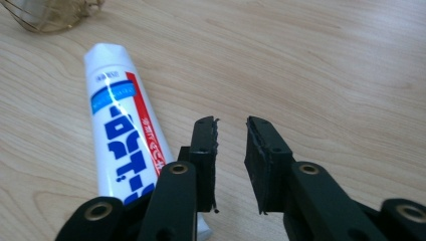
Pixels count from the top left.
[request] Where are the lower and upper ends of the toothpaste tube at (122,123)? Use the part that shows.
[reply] (139,200) and (105,43)
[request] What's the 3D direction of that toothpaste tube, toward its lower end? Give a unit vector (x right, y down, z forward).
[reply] x=0.33, y=0.88, z=-0.34
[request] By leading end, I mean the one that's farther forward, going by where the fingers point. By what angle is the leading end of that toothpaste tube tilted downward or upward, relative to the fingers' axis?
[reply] Upward by 51 degrees
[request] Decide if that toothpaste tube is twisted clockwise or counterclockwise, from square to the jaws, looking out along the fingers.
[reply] Counterclockwise
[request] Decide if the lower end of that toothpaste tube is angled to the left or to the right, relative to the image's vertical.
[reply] To the right
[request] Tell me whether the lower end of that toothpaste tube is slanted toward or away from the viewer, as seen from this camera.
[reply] Toward the viewer
